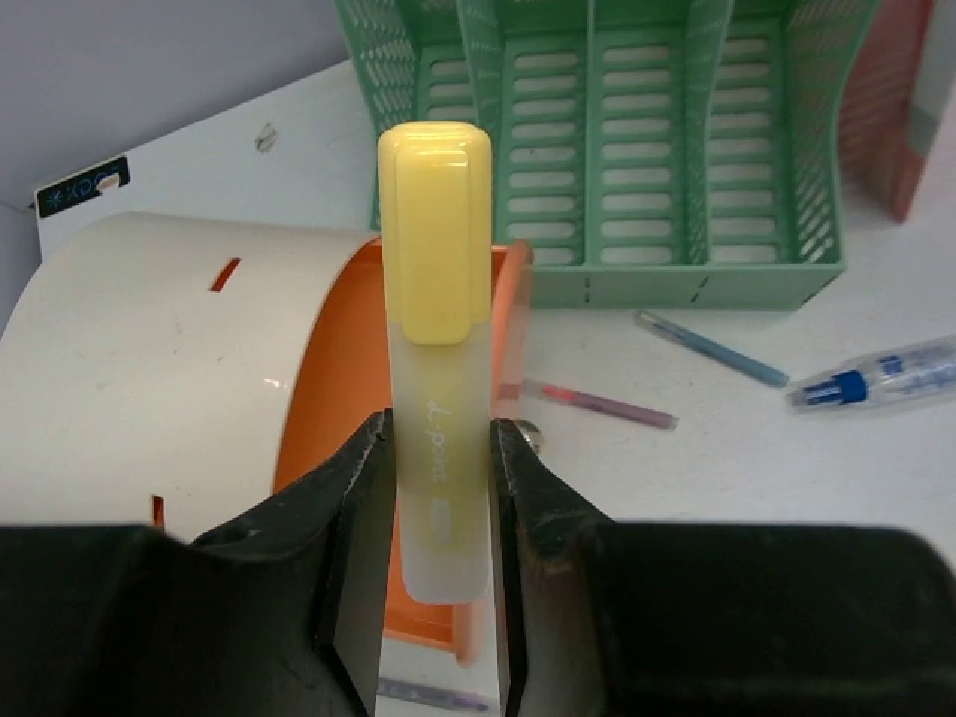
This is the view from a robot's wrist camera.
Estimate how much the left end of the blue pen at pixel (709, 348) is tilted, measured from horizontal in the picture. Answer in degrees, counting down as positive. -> -25
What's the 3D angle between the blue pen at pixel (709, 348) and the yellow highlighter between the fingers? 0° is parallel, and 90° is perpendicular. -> 72 degrees
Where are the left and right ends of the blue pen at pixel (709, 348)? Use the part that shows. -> (637, 314) and (787, 384)
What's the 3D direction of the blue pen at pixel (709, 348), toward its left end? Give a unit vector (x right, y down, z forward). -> x=-0.85, y=-0.45, z=0.27
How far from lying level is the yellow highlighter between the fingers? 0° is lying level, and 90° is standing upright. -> 33 degrees
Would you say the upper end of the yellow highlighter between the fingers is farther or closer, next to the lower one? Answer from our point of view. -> closer
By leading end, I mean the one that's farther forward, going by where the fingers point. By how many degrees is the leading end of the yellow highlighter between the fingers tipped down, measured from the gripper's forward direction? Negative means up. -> -62
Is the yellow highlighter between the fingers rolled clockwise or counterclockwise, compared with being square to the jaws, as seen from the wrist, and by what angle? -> 0 degrees
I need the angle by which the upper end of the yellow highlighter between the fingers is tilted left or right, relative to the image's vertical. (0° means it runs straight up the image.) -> left by 2 degrees
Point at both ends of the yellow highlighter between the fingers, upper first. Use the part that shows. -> (432, 122) and (445, 603)
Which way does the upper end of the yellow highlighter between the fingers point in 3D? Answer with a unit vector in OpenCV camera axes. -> x=0.00, y=-0.93, z=-0.37
